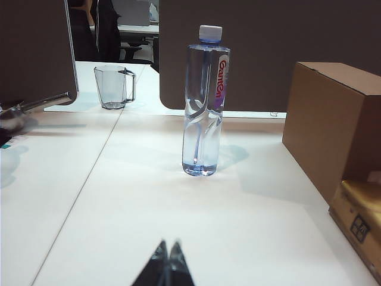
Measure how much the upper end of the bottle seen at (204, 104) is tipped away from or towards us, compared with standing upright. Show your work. Ends: upper (208, 25); lower (200, 176)
Axis, lower to upper (right, down, forward): (0.03, -0.89, -0.46)
Up: (0.05, -0.90, -0.44)
Result: 2° towards.
